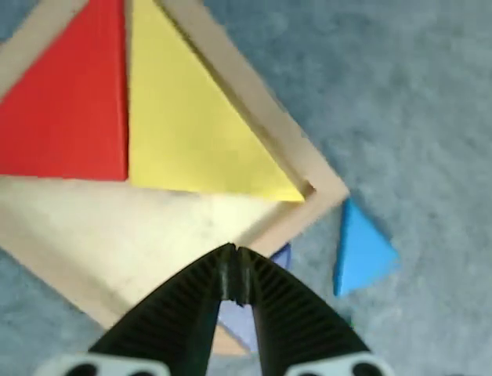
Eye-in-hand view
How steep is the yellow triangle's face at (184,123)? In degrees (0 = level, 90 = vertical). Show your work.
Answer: Normal (right, down, forward): x=0.02, y=0.31, z=-0.95
Up: x=0.02, y=0.31, z=-0.95
Result: 0°
